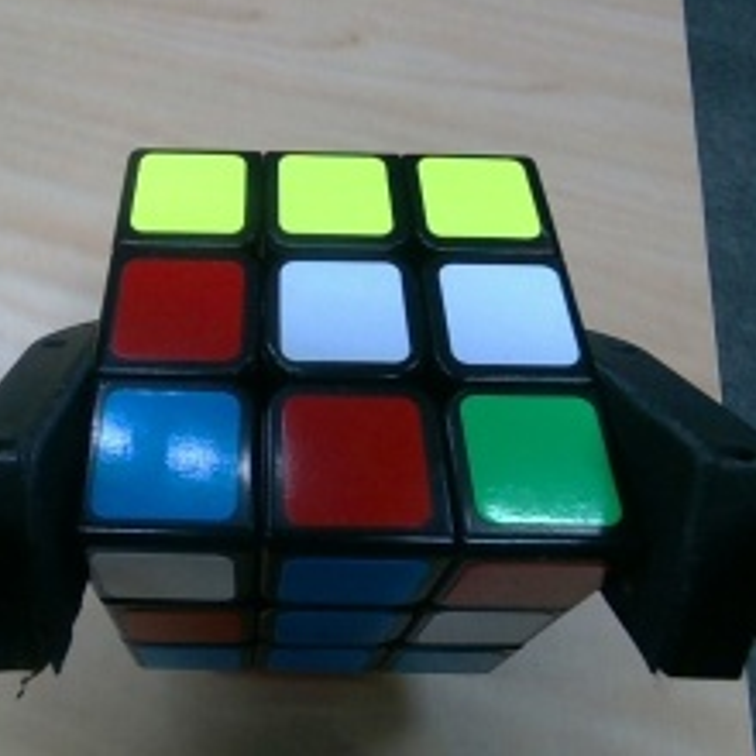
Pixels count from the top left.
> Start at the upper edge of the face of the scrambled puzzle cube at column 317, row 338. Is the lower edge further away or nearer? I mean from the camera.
nearer
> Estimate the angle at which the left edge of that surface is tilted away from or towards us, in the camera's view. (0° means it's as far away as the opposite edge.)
towards us by 5 deg
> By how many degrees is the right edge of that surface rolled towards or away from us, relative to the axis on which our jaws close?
0 deg
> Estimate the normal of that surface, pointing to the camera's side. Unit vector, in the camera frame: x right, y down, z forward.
x=0.15, y=-0.49, z=-0.86
